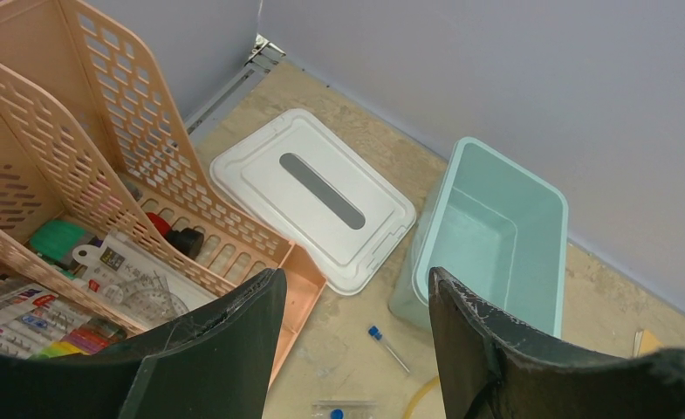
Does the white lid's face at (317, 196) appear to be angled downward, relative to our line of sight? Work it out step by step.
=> Normal (right, down, forward): [0.31, -0.45, -0.84]
Result: no
